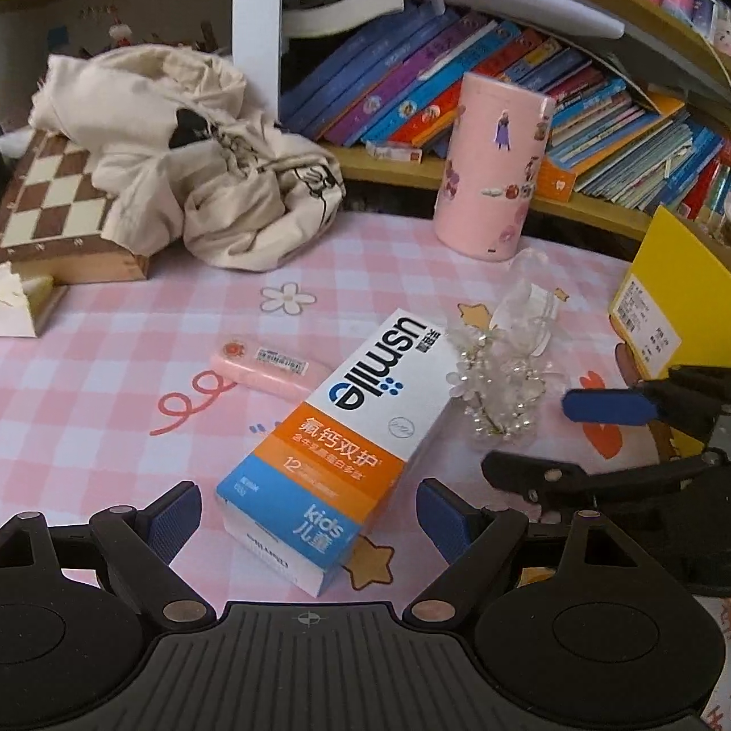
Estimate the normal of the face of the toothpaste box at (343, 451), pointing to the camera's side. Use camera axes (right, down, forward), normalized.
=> [0.14, -0.70, -0.70]
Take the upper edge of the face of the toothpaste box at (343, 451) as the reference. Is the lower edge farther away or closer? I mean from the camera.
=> Closer
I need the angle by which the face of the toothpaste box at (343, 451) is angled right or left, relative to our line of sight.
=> Right by 8°
